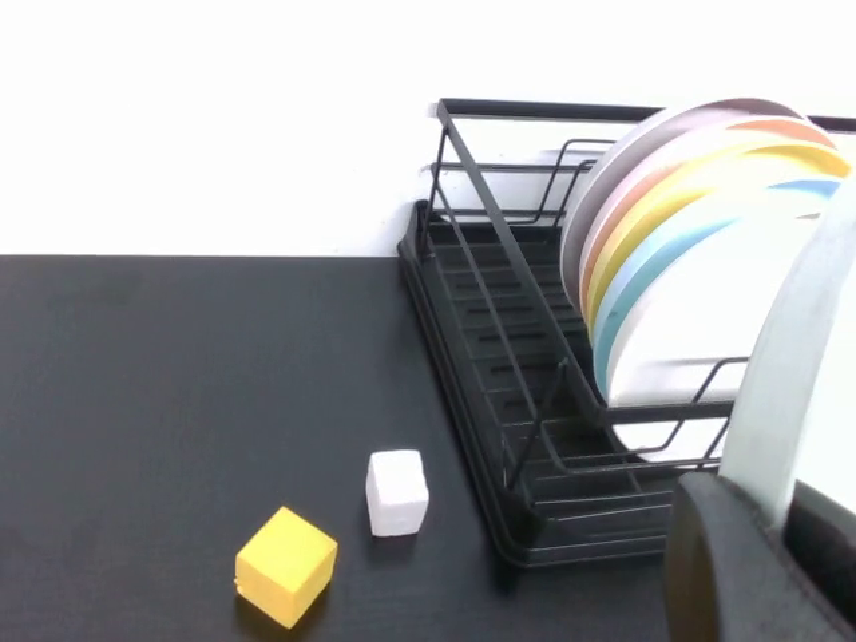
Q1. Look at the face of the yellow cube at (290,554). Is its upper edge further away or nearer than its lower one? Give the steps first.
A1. Normal (right, down, forward): [0.19, -0.72, -0.67]
Result: Further away

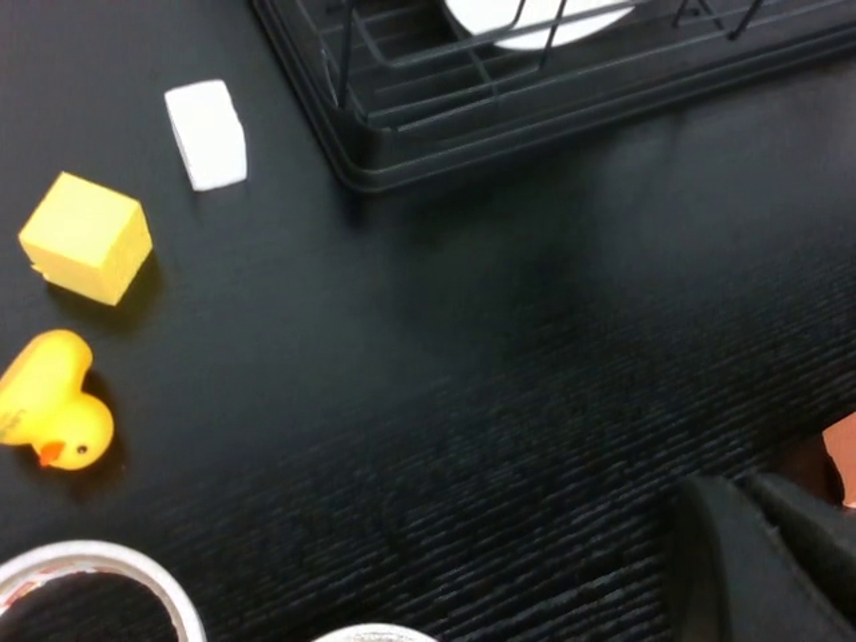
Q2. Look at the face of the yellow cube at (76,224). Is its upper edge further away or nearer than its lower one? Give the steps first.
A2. Normal (right, down, forward): [0.16, -0.44, -0.89]
Result: Further away

